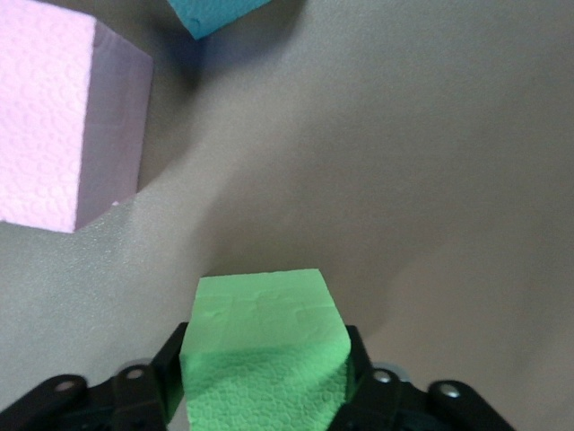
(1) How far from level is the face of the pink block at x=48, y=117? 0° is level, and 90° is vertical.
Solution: 1°.
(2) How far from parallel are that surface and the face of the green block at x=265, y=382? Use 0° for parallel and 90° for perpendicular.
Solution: 7°.
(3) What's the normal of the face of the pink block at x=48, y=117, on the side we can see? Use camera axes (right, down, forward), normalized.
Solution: x=0.11, y=0.25, z=-0.96
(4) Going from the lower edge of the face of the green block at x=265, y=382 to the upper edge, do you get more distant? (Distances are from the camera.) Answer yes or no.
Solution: No.
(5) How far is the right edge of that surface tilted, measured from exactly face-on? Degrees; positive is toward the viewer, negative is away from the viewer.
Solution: -4
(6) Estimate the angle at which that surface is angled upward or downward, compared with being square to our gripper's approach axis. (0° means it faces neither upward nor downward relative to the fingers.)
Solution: Downward by 3°.
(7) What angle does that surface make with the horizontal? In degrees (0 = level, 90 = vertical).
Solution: 7°.
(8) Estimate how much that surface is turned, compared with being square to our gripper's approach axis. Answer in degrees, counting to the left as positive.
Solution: -7
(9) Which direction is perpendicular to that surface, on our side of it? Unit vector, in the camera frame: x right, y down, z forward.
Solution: x=0.11, y=0.13, z=-0.99
